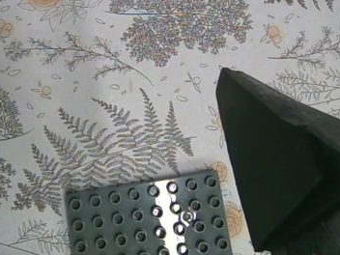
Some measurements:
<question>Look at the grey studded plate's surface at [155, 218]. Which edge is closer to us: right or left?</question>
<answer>left</answer>
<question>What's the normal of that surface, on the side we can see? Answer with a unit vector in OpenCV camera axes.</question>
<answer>(0.20, 0.02, -0.98)</answer>
